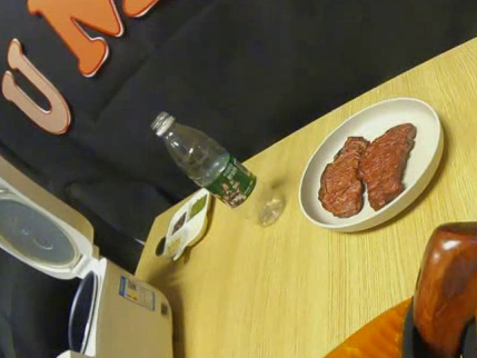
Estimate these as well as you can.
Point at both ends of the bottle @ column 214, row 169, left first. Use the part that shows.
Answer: column 154, row 119 and column 279, row 217
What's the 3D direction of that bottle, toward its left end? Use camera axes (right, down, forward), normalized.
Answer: x=-0.75, y=-0.61, z=-0.27
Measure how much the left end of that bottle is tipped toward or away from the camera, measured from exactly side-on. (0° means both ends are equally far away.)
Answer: Toward by 12 degrees
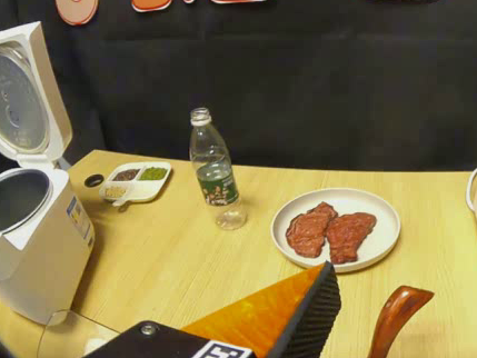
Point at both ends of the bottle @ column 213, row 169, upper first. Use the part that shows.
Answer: column 198, row 108 and column 234, row 229
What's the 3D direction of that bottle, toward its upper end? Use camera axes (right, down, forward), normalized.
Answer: x=-0.22, y=-0.88, z=-0.41
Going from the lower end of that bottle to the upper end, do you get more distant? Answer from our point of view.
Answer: No
